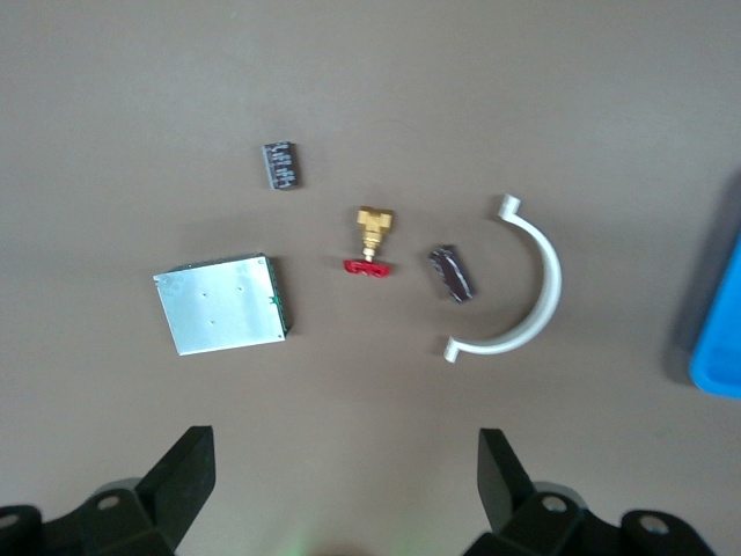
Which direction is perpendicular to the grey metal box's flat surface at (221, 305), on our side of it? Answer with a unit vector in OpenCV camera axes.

[-0.04, 0.26, -0.97]

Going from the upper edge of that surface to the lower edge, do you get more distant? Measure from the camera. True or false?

true

